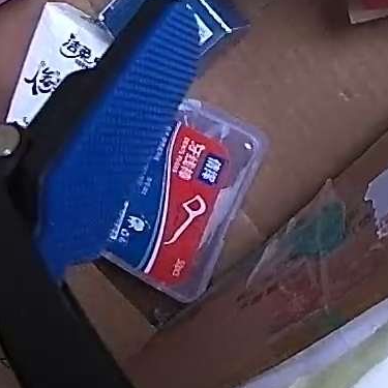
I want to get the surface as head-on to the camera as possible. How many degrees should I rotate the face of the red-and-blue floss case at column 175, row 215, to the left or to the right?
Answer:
Turn it to the right by 21°.
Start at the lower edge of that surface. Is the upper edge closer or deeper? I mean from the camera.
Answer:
Closer.
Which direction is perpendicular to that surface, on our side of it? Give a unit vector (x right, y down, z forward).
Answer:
(-0.31, 0.28, -0.91)
